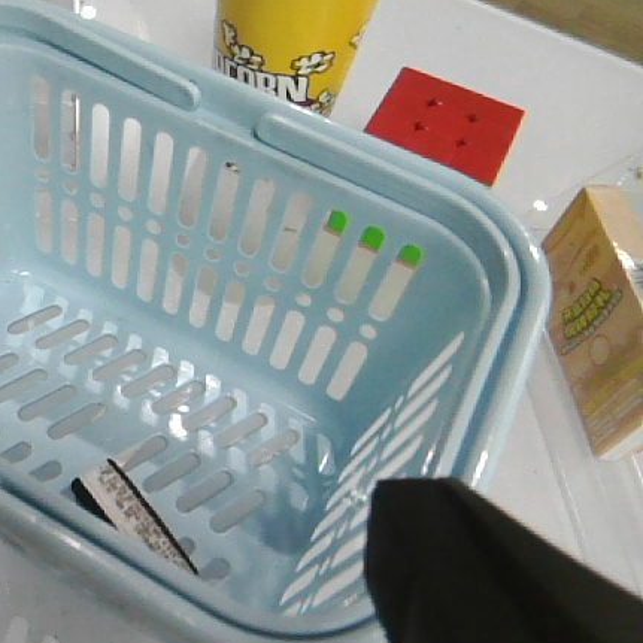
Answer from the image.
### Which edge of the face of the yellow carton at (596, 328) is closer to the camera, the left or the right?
Right.

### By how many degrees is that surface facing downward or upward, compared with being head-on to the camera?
Up by 4°.

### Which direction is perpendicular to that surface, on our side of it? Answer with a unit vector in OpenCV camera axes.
x=-0.96, y=-0.04, z=-0.29

